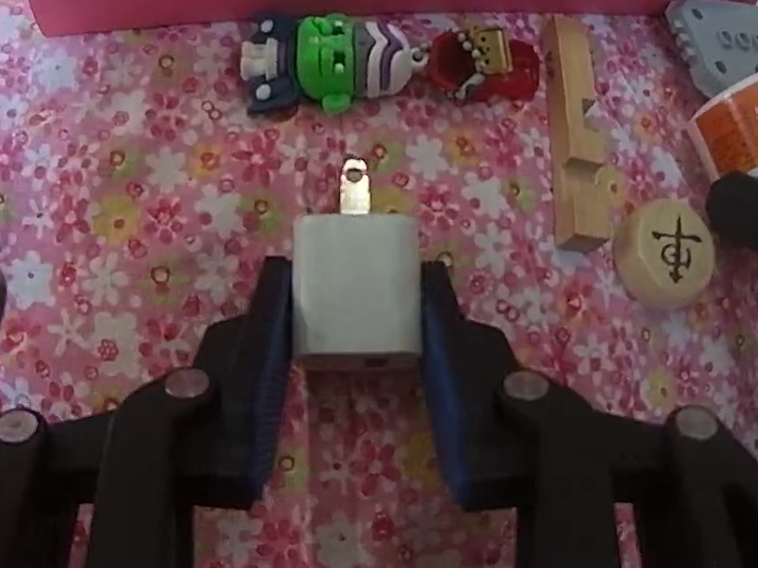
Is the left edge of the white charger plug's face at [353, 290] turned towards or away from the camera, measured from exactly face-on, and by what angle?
2° towards
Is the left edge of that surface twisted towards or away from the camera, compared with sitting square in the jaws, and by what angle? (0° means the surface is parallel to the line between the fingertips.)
0°
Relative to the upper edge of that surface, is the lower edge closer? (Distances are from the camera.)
Yes
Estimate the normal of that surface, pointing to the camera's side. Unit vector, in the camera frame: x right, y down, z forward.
[0.07, -0.28, -0.96]
